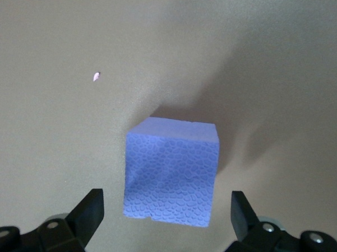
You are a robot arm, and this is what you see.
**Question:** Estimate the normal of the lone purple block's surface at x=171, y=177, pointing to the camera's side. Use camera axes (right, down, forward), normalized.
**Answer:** [-0.14, 0.22, -0.96]

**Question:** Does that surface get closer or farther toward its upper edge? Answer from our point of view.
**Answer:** Closer.

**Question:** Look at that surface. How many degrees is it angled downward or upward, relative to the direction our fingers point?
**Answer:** Down by 6 degrees.

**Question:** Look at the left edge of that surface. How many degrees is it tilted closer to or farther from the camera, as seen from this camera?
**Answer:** Farther by 8 degrees.

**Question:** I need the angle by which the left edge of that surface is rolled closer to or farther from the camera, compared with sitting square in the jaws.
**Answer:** Farther by 5 degrees.

